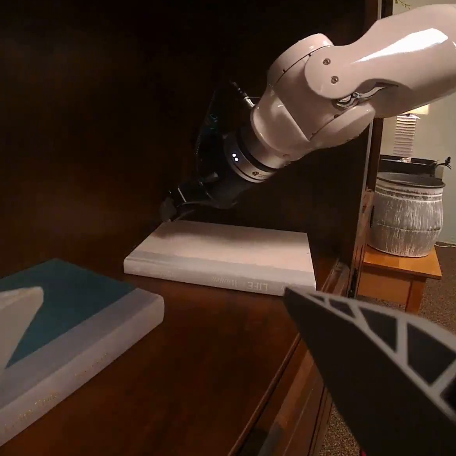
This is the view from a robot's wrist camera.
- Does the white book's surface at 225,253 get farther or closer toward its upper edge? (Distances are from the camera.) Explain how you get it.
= Normal (right, down, forward): x=0.06, y=-0.94, z=-0.33
Result: Farther
